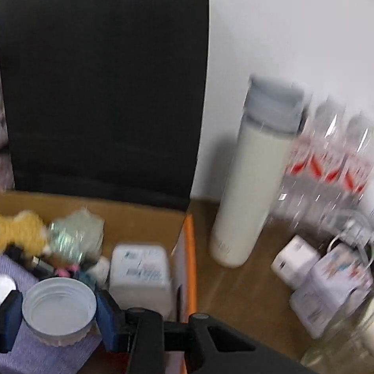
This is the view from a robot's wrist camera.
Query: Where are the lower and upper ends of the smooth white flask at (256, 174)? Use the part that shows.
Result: (222, 265) and (278, 81)
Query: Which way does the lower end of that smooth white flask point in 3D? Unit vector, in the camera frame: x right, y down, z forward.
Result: [-0.17, 0.82, 0.54]
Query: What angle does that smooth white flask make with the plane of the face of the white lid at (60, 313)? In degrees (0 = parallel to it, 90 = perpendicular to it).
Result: 87 degrees
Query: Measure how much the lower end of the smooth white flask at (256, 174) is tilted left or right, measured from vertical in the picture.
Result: left by 17 degrees
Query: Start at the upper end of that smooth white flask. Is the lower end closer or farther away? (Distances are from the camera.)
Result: farther away
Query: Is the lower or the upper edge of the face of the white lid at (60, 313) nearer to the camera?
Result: lower
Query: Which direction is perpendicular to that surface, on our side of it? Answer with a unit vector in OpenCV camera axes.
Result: [0.19, -0.84, -0.50]
